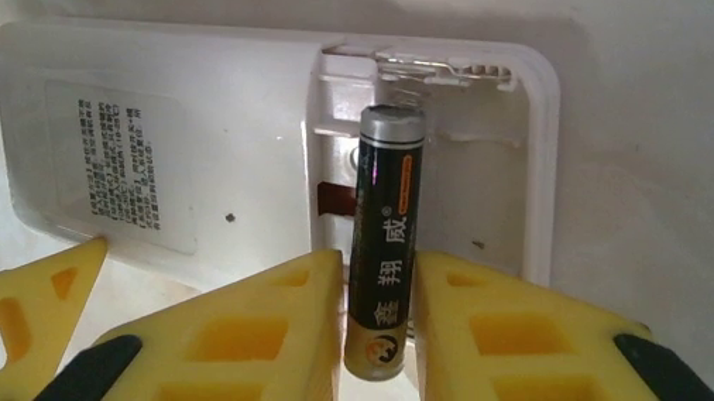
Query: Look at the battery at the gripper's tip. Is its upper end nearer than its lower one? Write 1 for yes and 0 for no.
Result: 1
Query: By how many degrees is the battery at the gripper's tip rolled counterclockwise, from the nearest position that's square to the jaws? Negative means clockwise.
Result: -5
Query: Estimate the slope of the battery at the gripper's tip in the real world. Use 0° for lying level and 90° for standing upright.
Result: 1 deg
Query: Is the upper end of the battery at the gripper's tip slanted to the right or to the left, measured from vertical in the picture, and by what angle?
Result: right by 6 deg
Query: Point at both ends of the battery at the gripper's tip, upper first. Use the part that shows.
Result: (397,105) and (370,380)
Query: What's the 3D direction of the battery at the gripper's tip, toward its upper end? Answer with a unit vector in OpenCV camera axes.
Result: [0.07, -0.90, -0.43]
